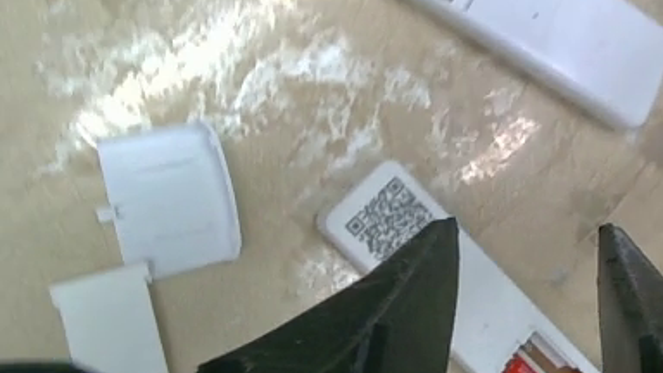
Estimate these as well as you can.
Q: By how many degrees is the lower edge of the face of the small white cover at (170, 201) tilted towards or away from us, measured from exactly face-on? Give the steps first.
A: Normal (right, down, forward): x=0.17, y=-0.02, z=-0.99
Result: 0°
